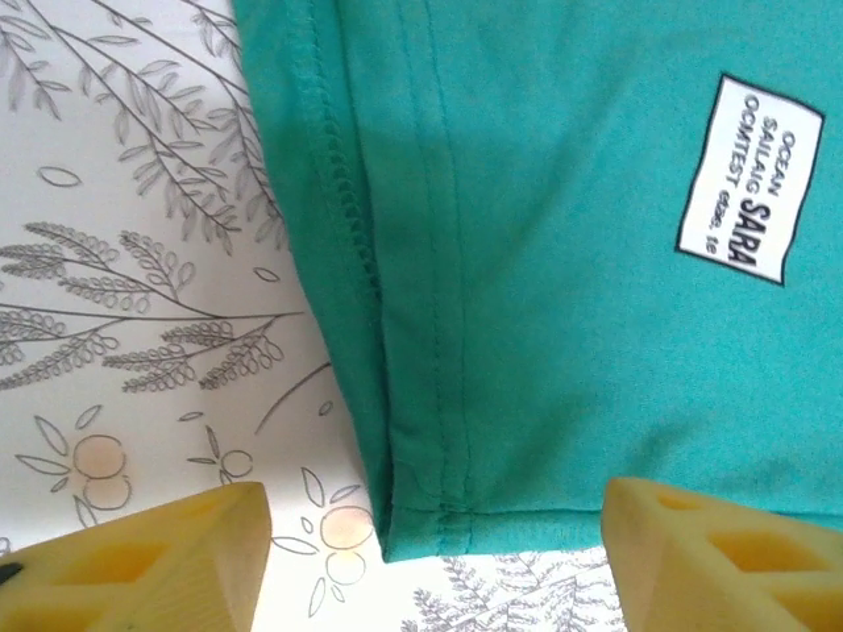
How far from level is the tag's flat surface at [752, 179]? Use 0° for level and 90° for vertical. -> 2°
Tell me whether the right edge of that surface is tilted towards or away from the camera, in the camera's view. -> Away from the camera
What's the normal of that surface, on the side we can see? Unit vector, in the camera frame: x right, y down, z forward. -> x=0.17, y=0.04, z=-0.98
